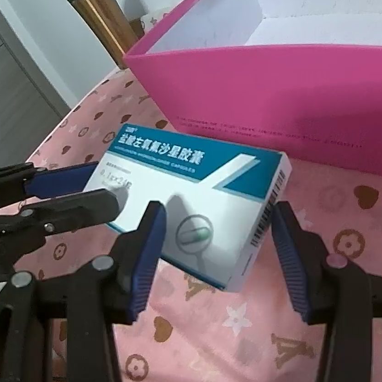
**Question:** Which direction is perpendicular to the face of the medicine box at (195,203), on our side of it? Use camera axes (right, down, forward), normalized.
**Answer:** (-0.48, -0.34, -0.81)

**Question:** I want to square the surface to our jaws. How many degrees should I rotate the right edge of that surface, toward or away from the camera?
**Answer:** Turn it 25° away from the camera

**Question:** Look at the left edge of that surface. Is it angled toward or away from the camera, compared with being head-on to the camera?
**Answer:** Away from the camera

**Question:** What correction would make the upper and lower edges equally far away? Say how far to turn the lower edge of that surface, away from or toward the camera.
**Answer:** Turn it 20° away from the camera

